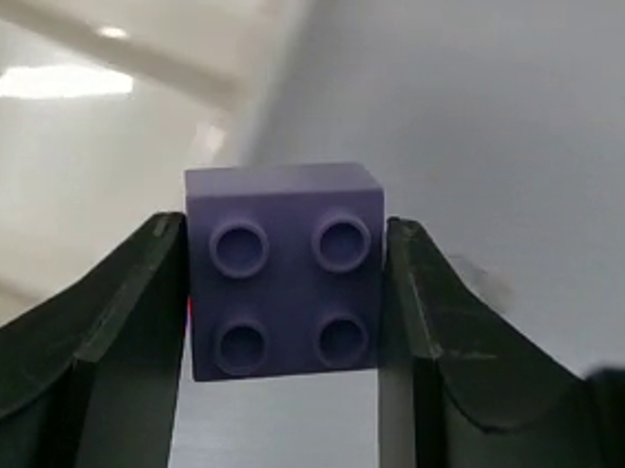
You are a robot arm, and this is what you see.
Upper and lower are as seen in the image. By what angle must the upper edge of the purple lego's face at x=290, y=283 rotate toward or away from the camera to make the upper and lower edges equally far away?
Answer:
turn it 18° away from the camera
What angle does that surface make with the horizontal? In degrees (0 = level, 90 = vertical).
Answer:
1°
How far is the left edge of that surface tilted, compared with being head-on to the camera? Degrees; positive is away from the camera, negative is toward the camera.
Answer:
-4
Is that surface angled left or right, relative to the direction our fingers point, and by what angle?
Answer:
7° right
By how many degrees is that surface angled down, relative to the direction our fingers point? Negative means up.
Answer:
-42
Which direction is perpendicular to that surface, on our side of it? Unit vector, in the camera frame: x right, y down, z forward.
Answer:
[0.10, 0.25, -0.96]
